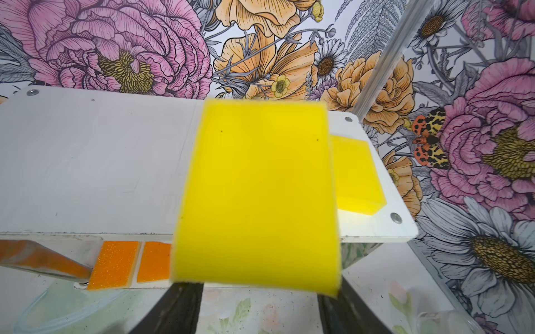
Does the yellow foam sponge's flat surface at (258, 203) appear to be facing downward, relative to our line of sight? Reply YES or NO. NO
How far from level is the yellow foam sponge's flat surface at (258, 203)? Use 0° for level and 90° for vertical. 20 deg
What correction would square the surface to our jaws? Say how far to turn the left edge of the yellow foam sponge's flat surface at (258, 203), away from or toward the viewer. turn it toward the viewer by 1 deg
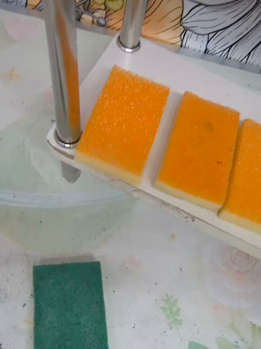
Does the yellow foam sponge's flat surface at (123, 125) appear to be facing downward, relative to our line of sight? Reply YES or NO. NO
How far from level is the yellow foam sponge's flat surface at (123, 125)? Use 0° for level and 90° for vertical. 2 deg
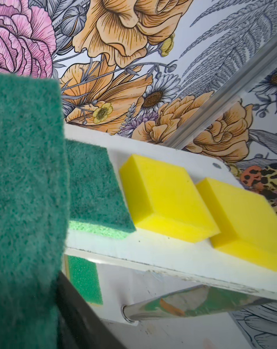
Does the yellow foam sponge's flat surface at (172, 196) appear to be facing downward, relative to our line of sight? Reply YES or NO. NO
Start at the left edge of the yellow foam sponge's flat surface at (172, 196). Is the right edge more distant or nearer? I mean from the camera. more distant
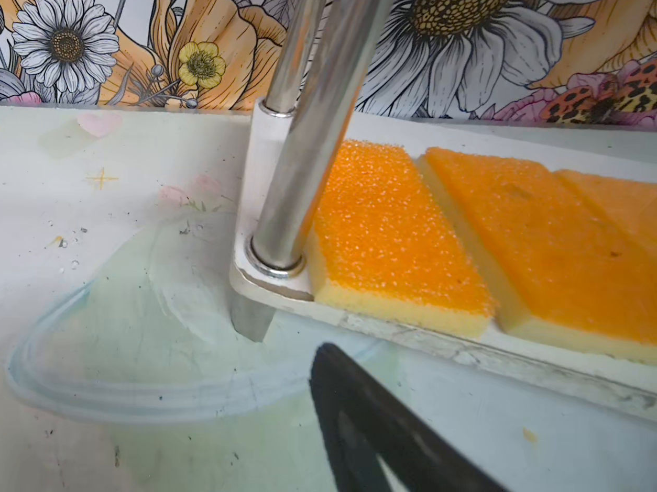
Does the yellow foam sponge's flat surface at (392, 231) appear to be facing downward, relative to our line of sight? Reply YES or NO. NO
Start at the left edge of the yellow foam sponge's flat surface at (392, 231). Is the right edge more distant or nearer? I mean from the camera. more distant
